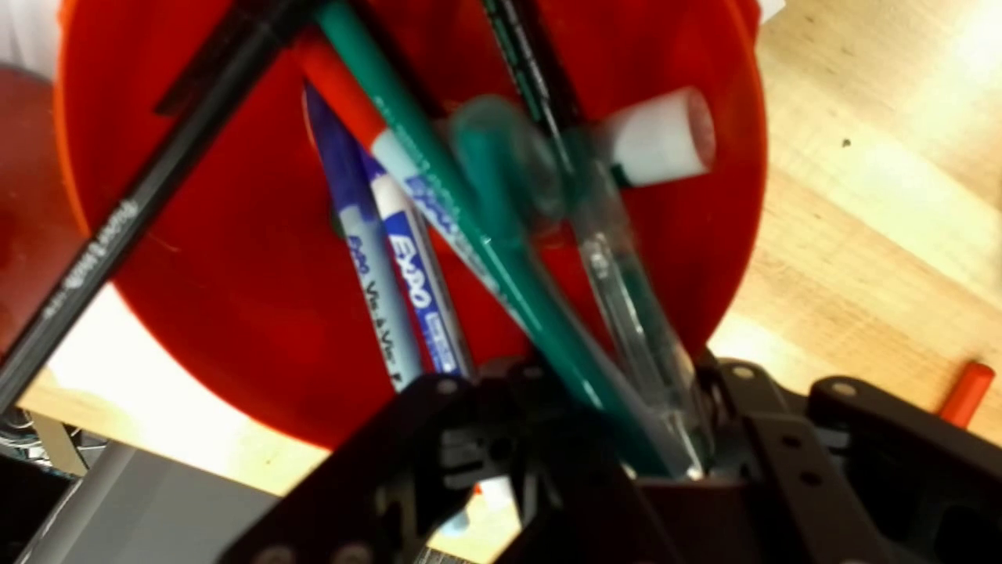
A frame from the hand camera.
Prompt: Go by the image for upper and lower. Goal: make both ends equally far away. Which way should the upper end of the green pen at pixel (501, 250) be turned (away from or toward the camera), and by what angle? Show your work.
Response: Ends: upper (324, 5); lower (670, 483)
Axis, lower to upper (right, down, forward): x=-0.59, y=-0.81, z=-0.07
Result: turn it away from the camera by 2 degrees

